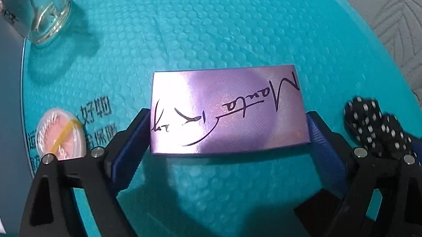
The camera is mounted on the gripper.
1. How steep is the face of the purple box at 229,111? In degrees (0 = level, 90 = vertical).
1°
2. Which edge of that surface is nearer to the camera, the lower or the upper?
lower
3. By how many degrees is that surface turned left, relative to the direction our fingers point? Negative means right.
0
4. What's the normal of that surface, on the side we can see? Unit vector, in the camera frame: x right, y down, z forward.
(-0.06, -0.17, -0.98)
